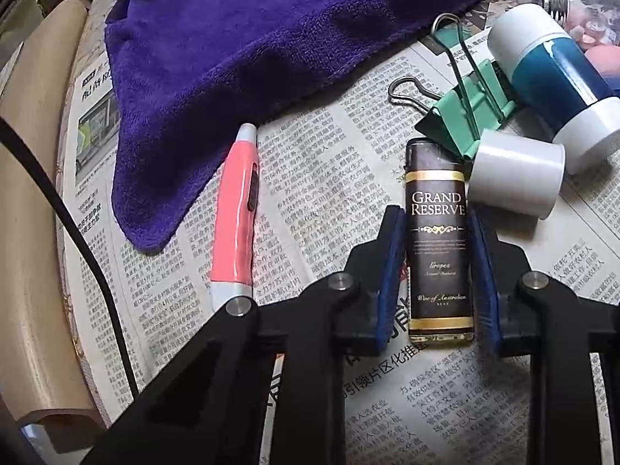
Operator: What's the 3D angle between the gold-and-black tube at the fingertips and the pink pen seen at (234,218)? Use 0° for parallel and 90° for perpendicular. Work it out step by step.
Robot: Ends: lower (444,344); upper (429,137)
Axis, upper to lower (right, down, forward): [-0.06, 0.98, -0.19]
Other ends: upper (249,123); lower (230,313)
Other axis, lower to upper: [0.03, -0.96, 0.29]
Result: 6°.
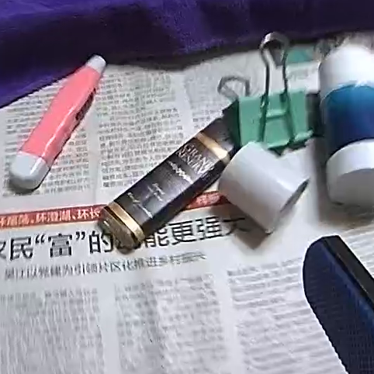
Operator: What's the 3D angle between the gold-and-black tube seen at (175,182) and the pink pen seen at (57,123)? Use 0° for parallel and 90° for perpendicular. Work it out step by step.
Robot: Ends: right (239,122); left (109,241)
Axis, left to right (right, down, forward): [0.68, -0.63, 0.37]
Other ends: upper (100,57); lower (15,190)
Other axis, lower to upper: [0.33, -0.81, 0.49]
Result: 23°.
